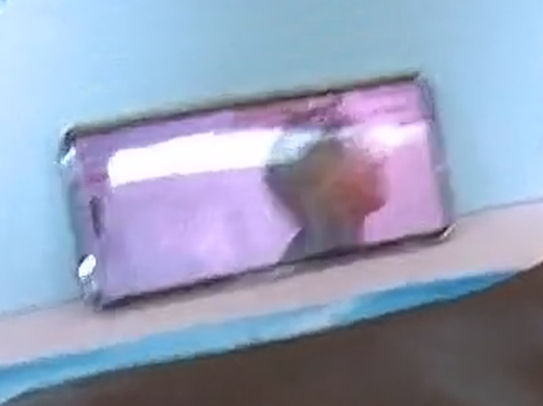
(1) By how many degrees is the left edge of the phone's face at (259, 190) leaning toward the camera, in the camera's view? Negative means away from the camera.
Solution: 14
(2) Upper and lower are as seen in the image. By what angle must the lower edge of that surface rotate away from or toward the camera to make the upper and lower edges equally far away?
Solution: turn it 7 degrees away from the camera
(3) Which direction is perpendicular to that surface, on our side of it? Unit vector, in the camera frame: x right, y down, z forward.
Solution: x=0.24, y=-0.11, z=-0.96
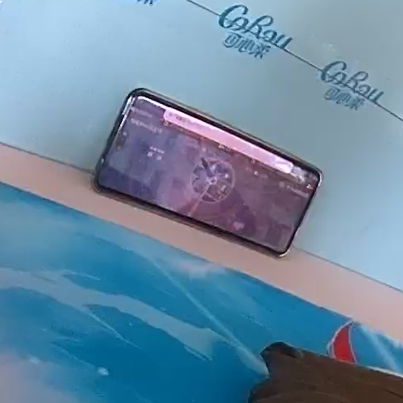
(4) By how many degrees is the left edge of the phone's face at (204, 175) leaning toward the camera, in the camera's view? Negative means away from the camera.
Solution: 17
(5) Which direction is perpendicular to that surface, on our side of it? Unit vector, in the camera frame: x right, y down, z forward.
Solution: x=0.28, y=0.14, z=-0.95
